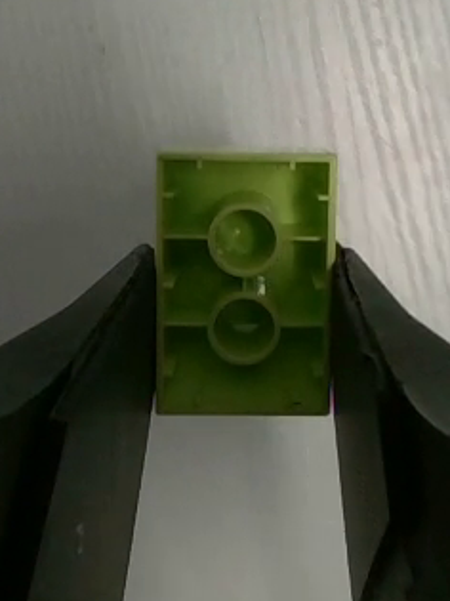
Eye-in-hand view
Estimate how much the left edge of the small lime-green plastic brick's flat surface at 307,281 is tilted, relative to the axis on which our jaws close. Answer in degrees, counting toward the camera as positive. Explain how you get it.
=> Normal (right, down, forward): (-0.03, 0.10, -0.99)
Line between the fingertips: (1.00, 0.01, -0.07)
Result: 2
